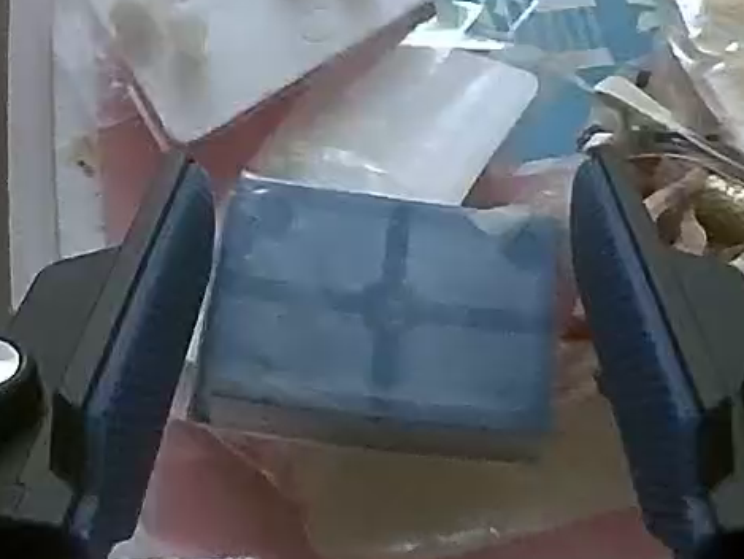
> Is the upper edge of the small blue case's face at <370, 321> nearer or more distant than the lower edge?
More distant.
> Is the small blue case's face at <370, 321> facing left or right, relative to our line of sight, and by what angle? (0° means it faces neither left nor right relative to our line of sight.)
5 deg right.
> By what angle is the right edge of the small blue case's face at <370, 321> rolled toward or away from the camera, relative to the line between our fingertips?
5 deg away from the camera.
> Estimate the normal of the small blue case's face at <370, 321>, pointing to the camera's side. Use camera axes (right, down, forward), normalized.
(0.08, -0.27, -0.96)
